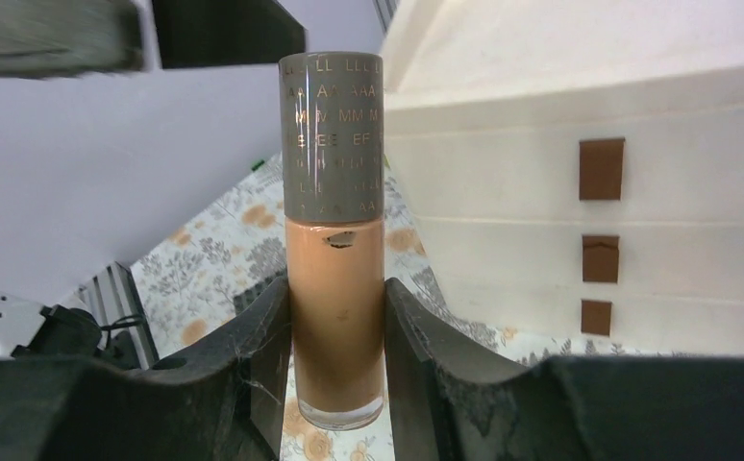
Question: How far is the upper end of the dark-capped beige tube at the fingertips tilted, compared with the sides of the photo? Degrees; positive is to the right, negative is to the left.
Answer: 0

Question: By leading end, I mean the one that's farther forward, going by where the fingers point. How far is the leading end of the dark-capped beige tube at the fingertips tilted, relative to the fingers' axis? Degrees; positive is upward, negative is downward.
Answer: 55

